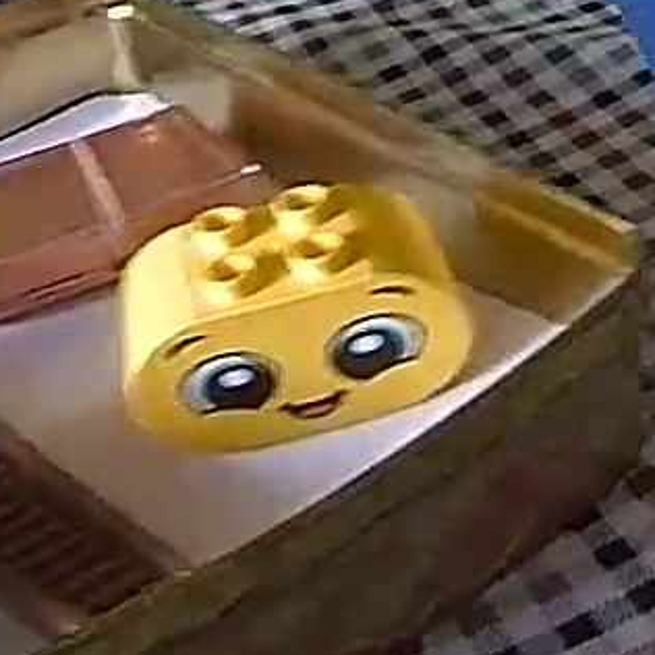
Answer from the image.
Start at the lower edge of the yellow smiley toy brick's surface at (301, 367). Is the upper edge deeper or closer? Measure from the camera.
Closer.
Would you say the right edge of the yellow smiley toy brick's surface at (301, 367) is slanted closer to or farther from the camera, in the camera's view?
Farther.
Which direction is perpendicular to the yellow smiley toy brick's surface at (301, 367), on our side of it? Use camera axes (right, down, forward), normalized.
x=0.17, y=0.64, z=-0.75
